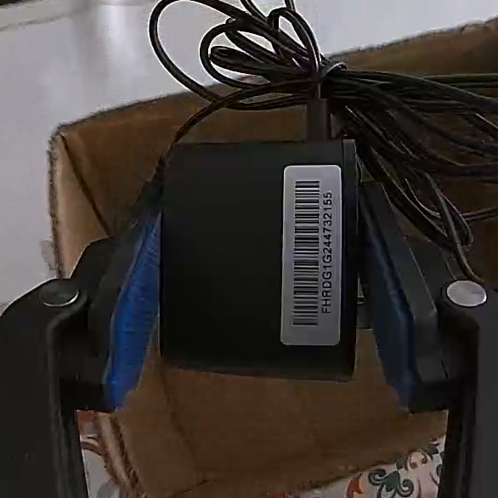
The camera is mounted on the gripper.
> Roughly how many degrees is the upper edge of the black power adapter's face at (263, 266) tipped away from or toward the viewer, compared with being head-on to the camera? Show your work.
Normal (right, down, forward): x=-0.17, y=0.01, z=-0.98
Result: toward by 3°
